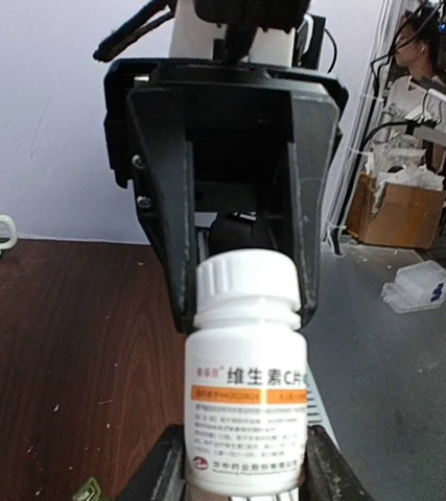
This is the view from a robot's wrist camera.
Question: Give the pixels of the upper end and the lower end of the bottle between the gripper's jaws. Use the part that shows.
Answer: (249, 249) and (244, 497)

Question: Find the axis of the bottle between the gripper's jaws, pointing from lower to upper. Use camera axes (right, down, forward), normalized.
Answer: [0.04, -0.93, 0.37]

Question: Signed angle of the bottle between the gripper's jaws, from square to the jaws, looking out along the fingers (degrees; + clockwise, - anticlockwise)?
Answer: 1

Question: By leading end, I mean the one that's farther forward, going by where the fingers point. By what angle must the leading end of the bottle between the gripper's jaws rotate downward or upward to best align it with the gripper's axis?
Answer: turn it 46 deg down

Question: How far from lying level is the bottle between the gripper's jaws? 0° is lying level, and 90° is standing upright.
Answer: 37 deg

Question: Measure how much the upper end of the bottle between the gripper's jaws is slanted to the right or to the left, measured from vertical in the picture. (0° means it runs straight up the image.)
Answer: 1 deg right

